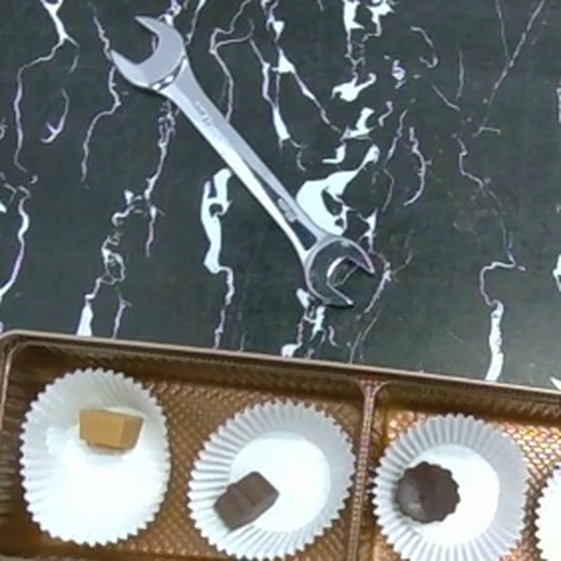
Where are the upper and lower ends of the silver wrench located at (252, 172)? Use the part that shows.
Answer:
(128, 26) and (359, 297)
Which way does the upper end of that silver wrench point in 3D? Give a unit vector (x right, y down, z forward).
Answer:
x=-0.62, y=-0.73, z=0.30
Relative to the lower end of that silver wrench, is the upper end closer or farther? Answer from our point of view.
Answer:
Farther.
